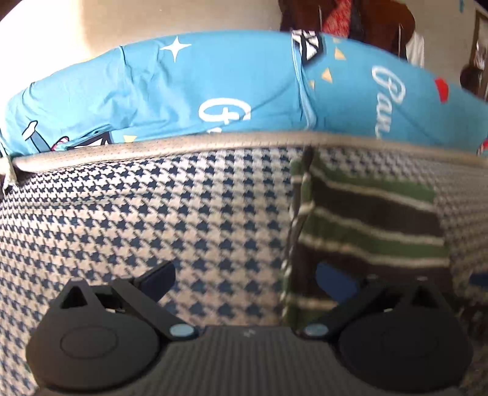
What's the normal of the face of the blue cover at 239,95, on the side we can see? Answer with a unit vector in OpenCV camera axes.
[0.06, 0.43, -0.90]
